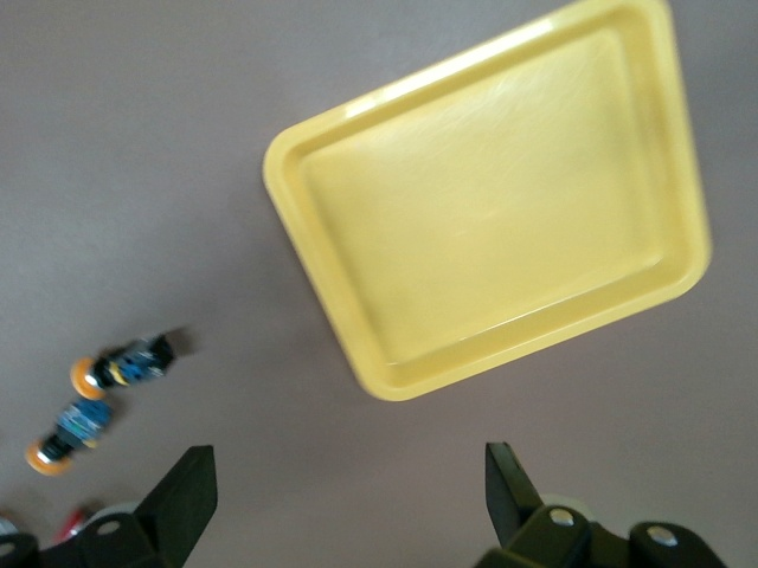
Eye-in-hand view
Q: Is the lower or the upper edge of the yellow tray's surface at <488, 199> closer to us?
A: upper
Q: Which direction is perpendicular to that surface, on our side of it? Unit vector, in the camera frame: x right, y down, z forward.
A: (0.03, 0.31, -0.95)
